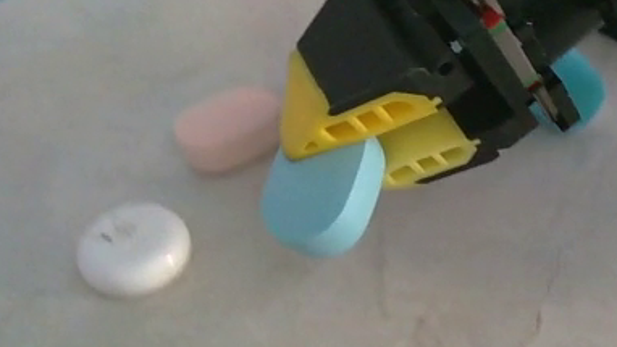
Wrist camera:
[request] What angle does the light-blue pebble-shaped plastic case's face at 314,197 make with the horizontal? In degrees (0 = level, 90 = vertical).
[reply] 32°
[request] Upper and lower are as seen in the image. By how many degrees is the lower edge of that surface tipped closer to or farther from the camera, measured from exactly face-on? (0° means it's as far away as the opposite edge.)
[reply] 24° closer to the camera
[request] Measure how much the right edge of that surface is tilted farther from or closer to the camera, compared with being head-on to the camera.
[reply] 35° closer to the camera
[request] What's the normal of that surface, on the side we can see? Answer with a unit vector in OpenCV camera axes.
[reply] [-0.54, -0.37, -0.76]
